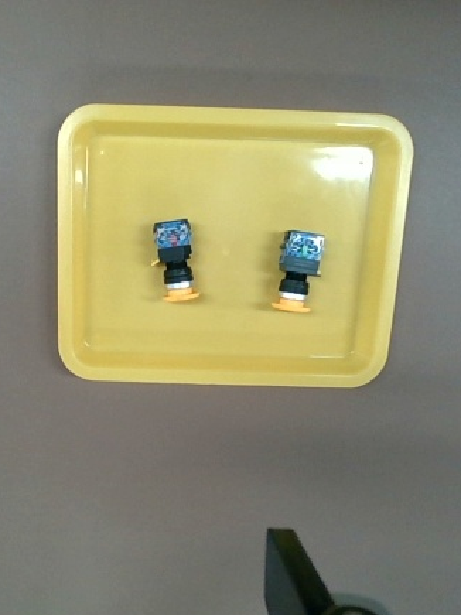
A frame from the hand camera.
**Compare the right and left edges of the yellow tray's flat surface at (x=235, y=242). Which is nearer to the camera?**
left

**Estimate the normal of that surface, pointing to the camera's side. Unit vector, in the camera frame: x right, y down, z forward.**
[0.14, 0.15, -0.98]

